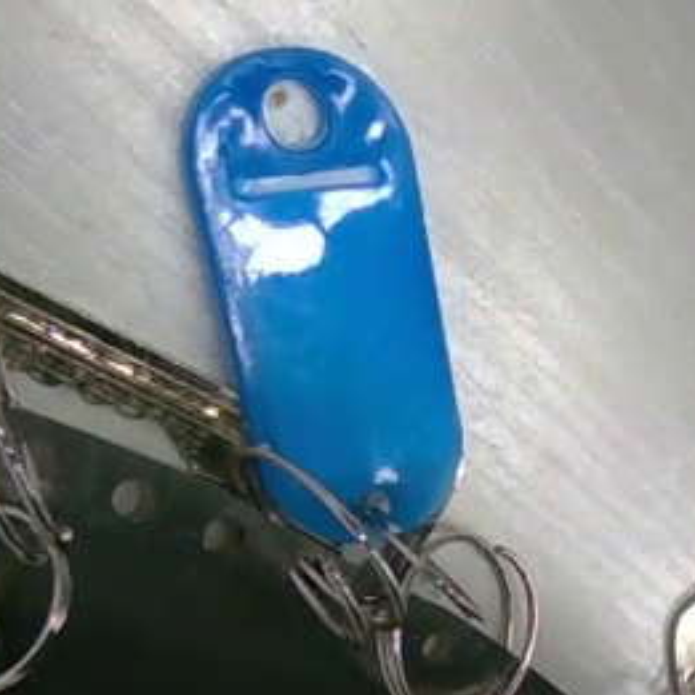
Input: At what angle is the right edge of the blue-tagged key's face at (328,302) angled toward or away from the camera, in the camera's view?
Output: 11 degrees away
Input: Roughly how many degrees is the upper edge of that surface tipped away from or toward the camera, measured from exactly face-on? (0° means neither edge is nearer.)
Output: 0 degrees
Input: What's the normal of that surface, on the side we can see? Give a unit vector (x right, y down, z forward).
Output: [0.20, 0.03, -0.98]
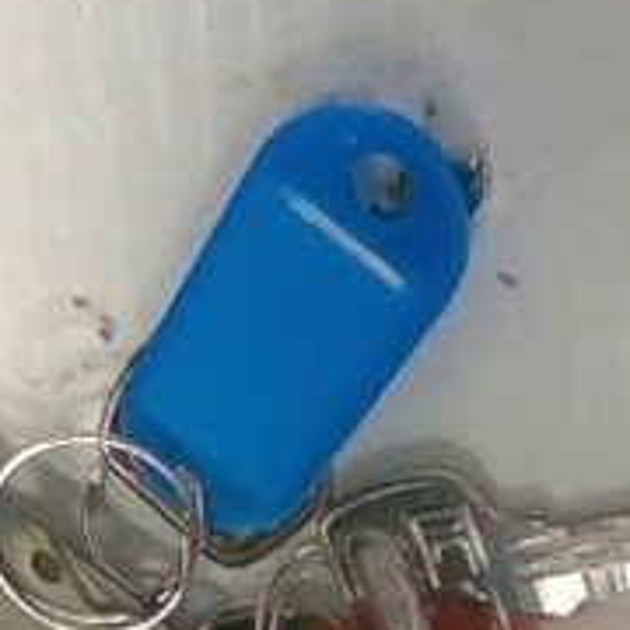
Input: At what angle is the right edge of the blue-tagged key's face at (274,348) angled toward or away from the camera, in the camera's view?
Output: 27 degrees toward
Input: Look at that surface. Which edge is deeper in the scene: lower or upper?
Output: Lower
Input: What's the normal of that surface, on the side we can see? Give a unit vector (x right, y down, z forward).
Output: [-0.43, 0.23, -0.88]
